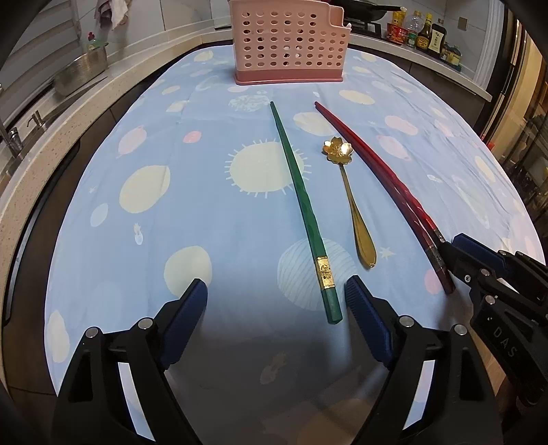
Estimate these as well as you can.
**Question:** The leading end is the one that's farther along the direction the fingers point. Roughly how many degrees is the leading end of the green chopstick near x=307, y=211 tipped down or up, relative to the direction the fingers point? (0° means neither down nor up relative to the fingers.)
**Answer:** Up by 42 degrees.

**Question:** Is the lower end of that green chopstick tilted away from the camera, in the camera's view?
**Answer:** No.

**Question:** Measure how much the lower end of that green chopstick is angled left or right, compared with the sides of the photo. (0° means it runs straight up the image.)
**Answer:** Right by 16 degrees.

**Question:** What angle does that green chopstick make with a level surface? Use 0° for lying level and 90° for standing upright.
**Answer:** 1 degree.

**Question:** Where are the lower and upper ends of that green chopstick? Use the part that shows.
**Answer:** x=336, y=323 and x=271, y=101

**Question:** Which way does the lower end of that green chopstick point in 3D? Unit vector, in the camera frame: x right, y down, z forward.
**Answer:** x=0.15, y=0.84, z=-0.53

